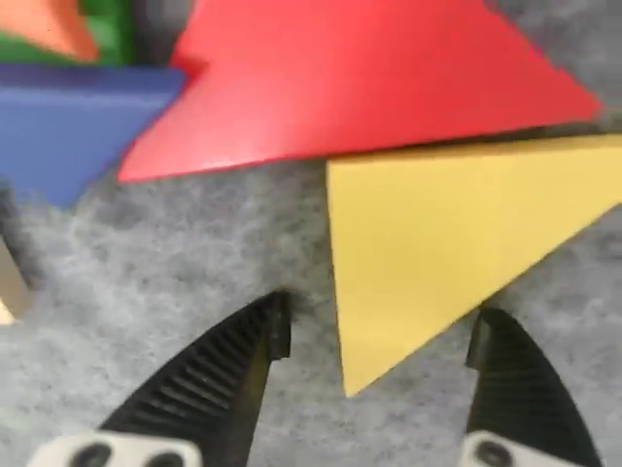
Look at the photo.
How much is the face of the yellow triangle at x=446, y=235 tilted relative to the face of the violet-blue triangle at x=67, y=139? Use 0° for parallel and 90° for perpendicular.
23 degrees
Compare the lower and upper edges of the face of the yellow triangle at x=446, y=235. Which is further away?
Lower
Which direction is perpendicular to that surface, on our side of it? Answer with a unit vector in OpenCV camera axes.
[-0.07, 0.51, -0.86]
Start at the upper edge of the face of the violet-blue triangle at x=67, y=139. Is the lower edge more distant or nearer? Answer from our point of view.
More distant
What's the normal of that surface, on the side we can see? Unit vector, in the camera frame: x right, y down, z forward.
[0.02, 0.80, -0.60]
